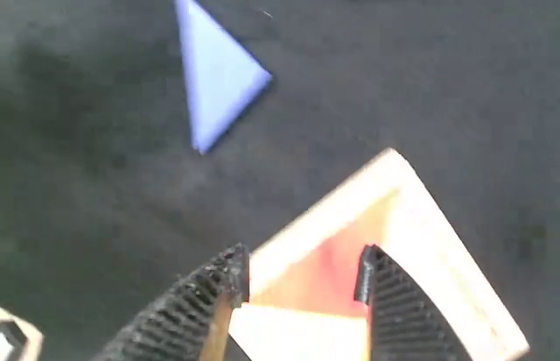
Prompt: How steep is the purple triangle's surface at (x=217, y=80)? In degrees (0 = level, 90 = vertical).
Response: 1 degree

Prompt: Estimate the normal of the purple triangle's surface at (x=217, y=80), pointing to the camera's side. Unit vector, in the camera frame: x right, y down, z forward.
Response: [0.06, 0.13, -0.99]

